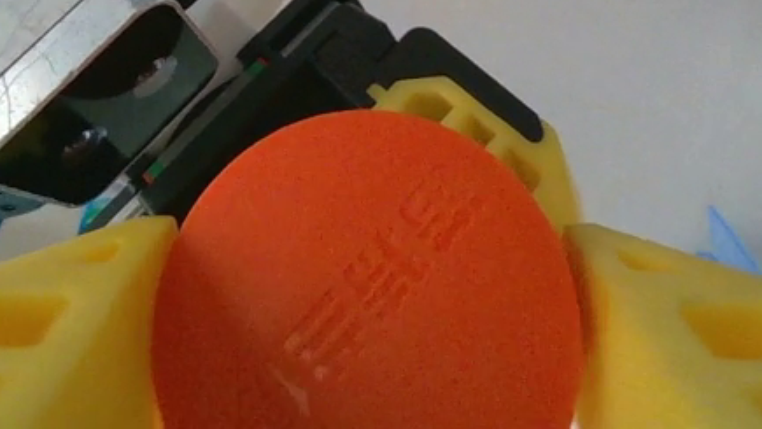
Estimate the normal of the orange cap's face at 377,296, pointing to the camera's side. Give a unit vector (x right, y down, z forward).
x=-0.01, y=-0.19, z=-0.98
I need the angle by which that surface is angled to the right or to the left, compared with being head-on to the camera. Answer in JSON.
{"direction": "left", "degrees": 1}
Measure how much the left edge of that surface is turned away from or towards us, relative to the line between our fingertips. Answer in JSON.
{"direction": "away", "degrees": 1}
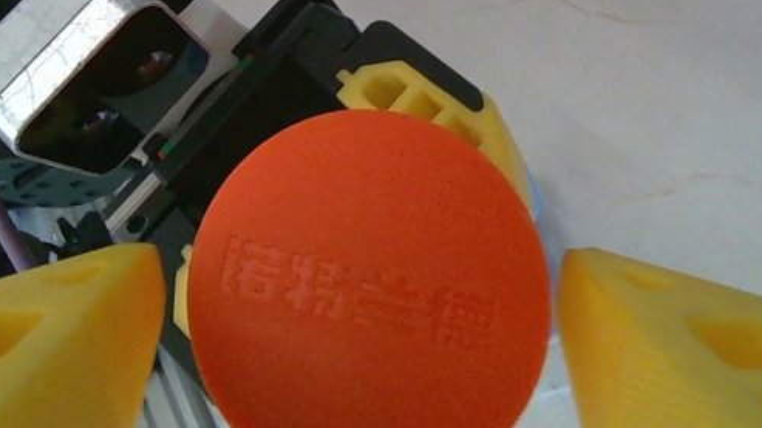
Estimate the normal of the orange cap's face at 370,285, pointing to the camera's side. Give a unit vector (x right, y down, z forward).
x=0.02, y=-0.02, z=-1.00
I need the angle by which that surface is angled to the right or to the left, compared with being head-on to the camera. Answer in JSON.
{"direction": "none", "degrees": 0}
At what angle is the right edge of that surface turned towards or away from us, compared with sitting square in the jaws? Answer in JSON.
{"direction": "towards", "degrees": 1}
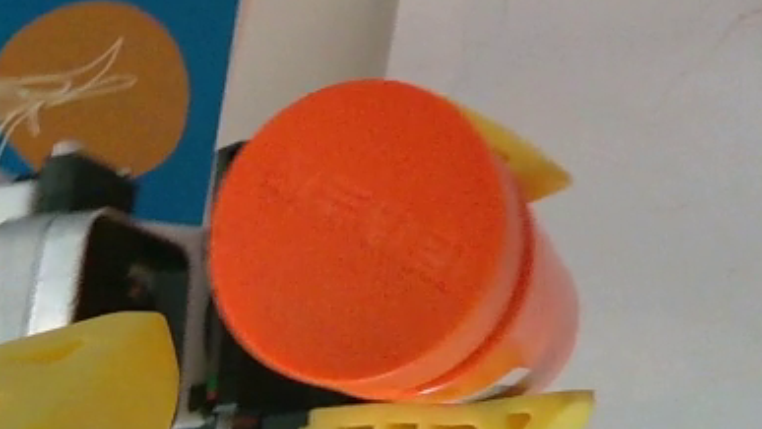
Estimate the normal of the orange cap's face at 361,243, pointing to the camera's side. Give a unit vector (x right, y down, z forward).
x=-0.28, y=-0.26, z=-0.92
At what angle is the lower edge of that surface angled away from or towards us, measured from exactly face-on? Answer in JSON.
{"direction": "towards", "degrees": 14}
